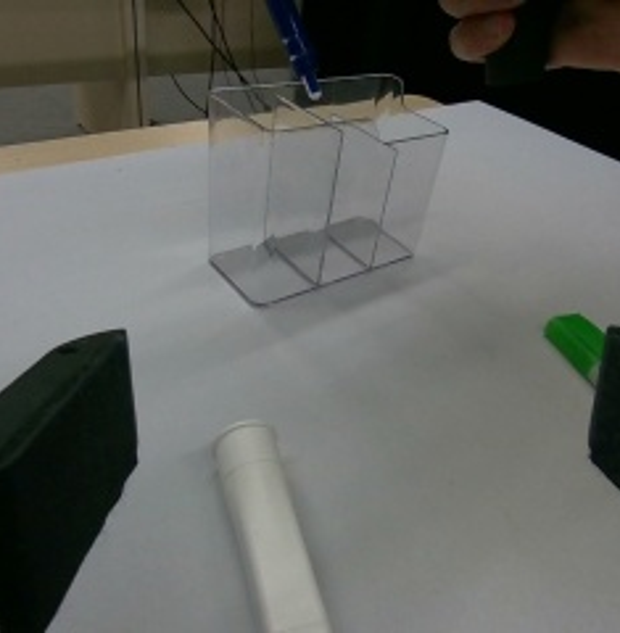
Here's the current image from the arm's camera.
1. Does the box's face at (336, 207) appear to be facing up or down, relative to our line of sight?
down
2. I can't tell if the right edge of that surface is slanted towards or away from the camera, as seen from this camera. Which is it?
away
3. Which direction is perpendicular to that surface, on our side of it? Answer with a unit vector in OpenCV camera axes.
(0.57, 0.58, -0.58)
